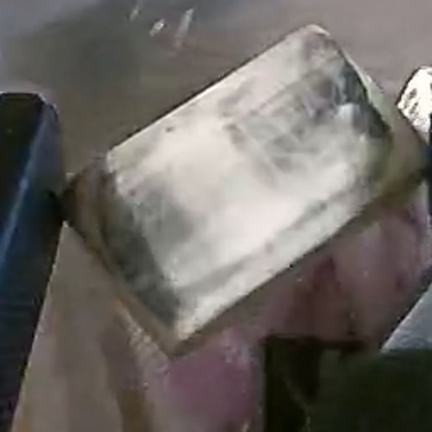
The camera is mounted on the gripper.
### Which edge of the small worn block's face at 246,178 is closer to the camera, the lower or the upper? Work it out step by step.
Normal (right, down, forward): [-0.06, -0.32, -0.95]
Result: The lower edge

